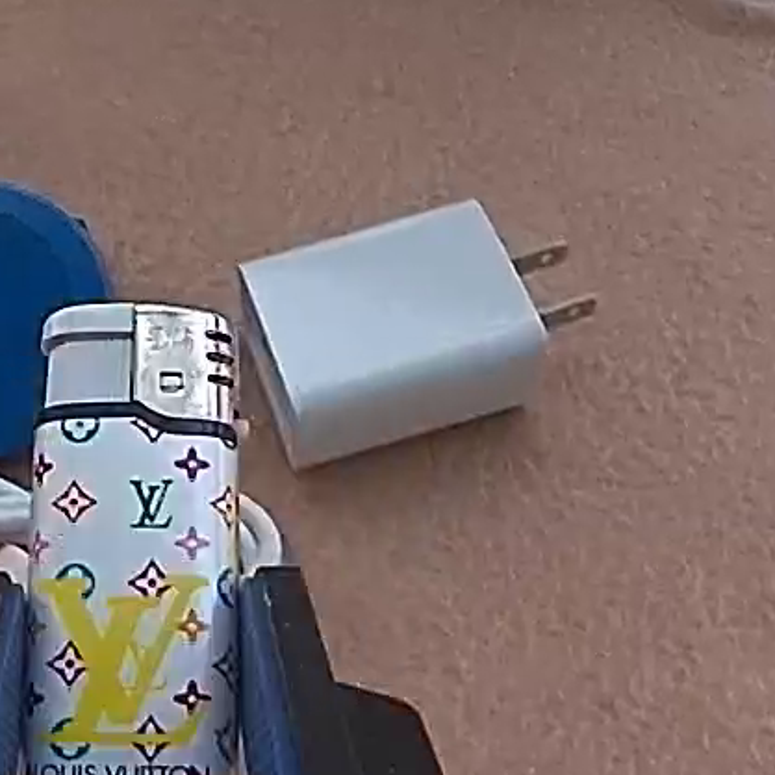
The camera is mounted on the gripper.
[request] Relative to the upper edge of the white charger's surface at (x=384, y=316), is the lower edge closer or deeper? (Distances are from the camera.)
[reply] closer
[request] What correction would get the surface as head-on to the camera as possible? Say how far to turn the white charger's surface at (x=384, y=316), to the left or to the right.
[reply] turn it left by 5 degrees
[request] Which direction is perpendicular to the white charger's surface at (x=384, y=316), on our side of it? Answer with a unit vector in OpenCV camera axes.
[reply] [0.08, -0.48, -0.87]
